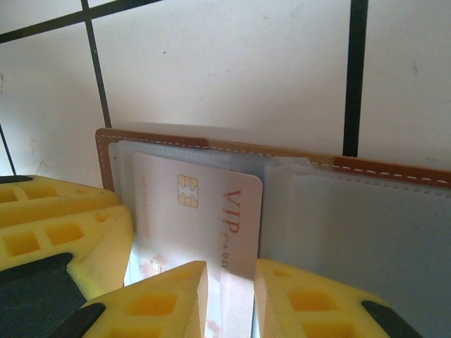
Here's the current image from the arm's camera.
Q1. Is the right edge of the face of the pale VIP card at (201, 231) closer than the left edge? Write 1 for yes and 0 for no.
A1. 1

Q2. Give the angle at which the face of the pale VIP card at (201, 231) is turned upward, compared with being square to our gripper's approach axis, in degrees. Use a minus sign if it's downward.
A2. 10

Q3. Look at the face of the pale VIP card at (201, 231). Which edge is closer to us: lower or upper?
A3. The upper edge.

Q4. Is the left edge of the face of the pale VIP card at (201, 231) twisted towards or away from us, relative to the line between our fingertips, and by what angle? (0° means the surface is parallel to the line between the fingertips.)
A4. Away from us by 29 degrees.

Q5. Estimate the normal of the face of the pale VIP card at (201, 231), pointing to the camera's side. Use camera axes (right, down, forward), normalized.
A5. x=-0.48, y=0.24, z=-0.84

